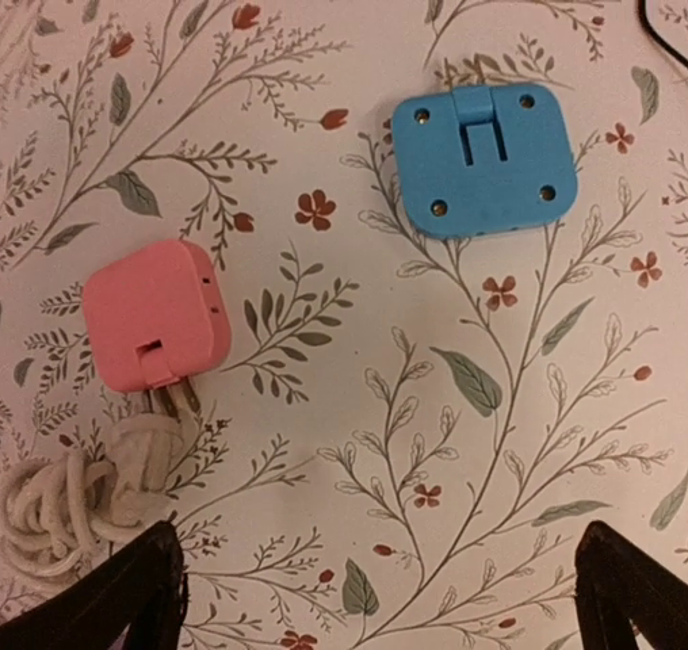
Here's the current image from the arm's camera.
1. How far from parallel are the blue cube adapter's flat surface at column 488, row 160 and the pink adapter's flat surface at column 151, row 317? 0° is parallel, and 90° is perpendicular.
3°
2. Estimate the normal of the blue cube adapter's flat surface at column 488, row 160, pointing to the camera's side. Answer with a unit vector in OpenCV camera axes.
[-0.20, 0.05, -0.98]
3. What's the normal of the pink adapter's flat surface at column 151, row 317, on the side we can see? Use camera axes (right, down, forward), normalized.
[-0.17, 0.09, -0.98]
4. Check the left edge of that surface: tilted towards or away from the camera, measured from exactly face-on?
away
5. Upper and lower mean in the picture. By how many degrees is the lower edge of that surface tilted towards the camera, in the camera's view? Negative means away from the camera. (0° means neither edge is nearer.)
-5
